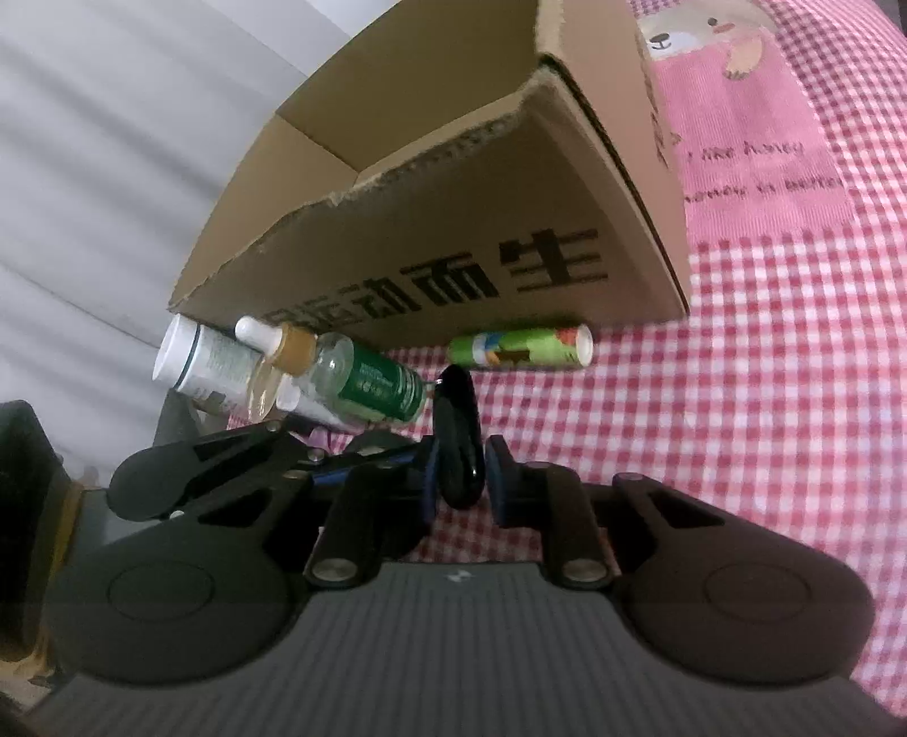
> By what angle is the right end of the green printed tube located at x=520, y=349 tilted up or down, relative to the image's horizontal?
up by 2 degrees
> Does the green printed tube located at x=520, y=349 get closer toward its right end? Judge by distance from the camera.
yep
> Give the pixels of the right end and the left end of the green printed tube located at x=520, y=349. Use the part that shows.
x=594, y=346 and x=446, y=352
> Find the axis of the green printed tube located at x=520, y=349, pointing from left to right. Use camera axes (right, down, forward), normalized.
(0.74, -0.01, -0.67)
